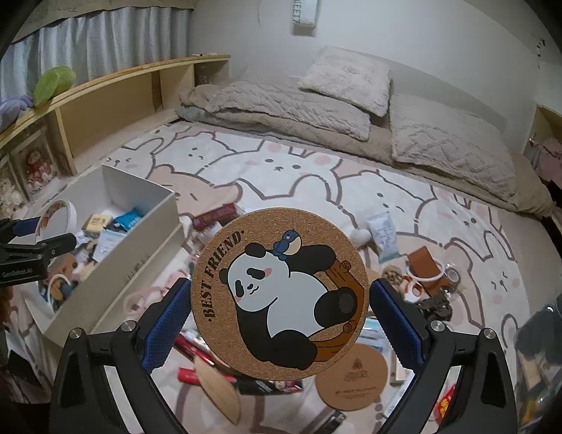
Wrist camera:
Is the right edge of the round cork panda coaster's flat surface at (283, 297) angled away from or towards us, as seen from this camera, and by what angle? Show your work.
Normal (right, down, forward): [0.05, -0.31, -0.95]
Result: 3° away

